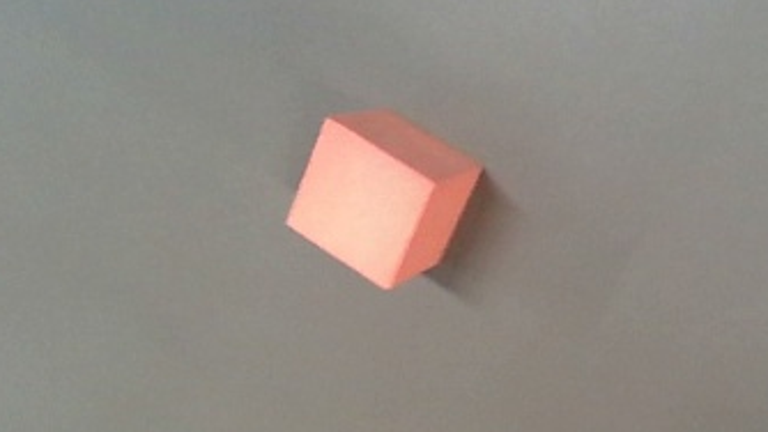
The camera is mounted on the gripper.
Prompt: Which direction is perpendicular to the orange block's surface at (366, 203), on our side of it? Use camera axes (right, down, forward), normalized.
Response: (-0.47, 0.17, -0.87)

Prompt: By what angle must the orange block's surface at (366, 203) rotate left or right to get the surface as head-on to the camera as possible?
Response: Turn it 29 degrees right

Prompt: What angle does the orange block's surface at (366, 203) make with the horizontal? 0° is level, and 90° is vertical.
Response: 1 degree

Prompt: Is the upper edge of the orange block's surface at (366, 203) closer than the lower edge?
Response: Yes

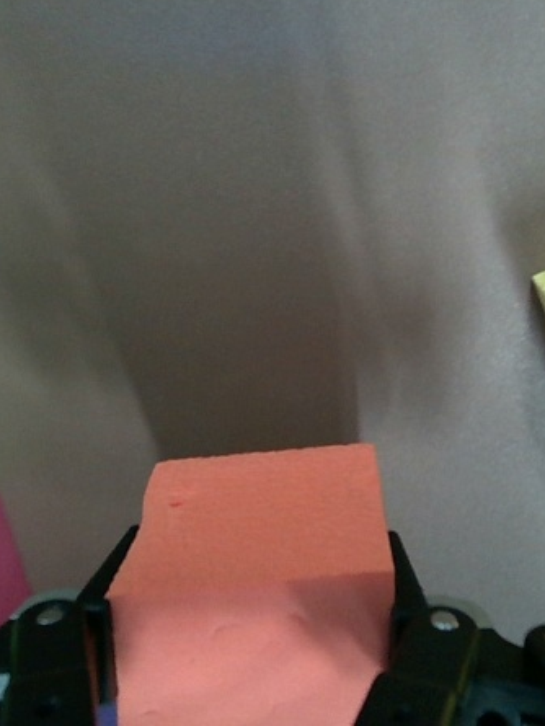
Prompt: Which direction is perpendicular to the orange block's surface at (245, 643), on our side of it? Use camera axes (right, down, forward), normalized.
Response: (0.00, 0.16, -0.99)

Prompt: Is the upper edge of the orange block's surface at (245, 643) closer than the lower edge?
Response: Yes

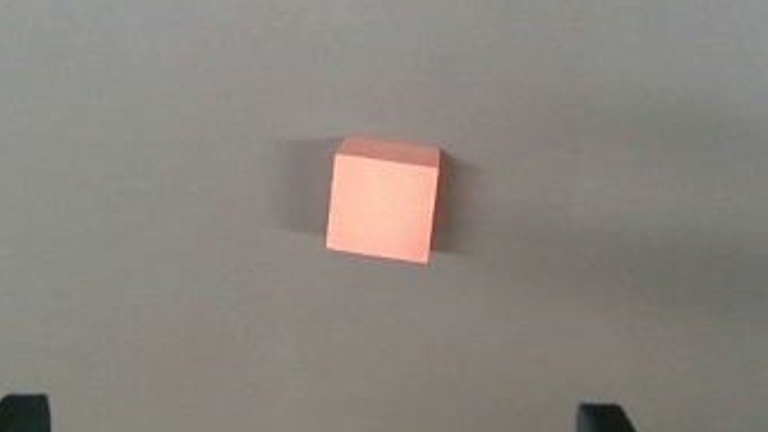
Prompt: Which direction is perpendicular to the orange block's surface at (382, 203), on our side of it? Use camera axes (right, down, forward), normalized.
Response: (-0.07, 0.27, -0.96)

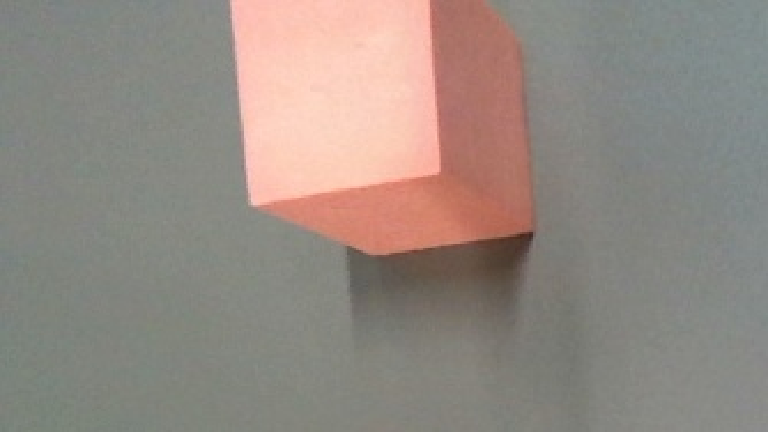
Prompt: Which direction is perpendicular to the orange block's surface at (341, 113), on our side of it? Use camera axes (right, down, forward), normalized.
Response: (-0.53, -0.23, -0.81)

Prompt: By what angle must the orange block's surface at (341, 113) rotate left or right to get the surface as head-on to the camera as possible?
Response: Turn it 36 degrees right

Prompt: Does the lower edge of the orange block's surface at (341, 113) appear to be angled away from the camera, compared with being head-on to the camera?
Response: No

